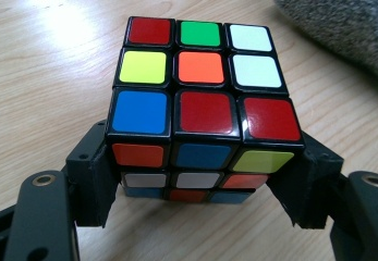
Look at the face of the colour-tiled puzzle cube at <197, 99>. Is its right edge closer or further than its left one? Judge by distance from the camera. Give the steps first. Normal (right, down, forward): x=0.12, y=-0.52, z=-0.84
Result: further
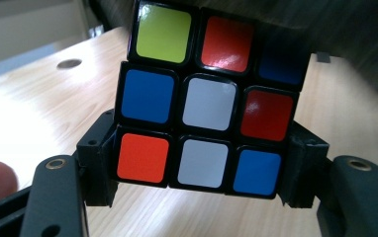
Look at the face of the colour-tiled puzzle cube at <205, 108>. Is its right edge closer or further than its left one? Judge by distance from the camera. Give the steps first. Normal (right, down, forward): x=0.08, y=0.12, z=-0.99
Result: further
